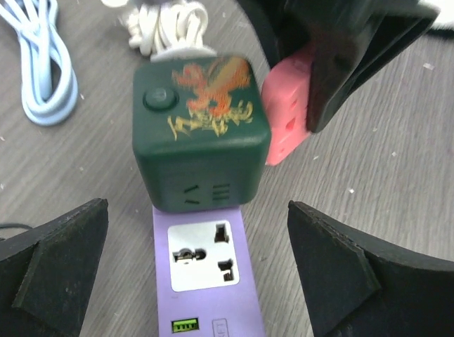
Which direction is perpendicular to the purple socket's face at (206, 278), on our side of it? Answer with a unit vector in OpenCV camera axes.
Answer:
[0.06, -0.48, -0.87]
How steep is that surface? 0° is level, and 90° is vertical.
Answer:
1 deg
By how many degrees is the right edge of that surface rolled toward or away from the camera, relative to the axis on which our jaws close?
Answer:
0 deg
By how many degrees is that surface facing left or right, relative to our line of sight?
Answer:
0 deg
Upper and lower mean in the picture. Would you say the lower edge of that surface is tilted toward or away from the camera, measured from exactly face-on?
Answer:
toward the camera
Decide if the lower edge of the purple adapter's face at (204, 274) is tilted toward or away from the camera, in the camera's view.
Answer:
toward the camera
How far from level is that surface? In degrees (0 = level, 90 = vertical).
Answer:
1 deg
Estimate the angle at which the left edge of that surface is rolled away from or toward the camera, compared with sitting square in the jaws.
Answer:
0 deg
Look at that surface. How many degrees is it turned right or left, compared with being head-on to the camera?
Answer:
0 deg
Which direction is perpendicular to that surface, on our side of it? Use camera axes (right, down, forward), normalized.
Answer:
[0.06, -0.48, -0.87]
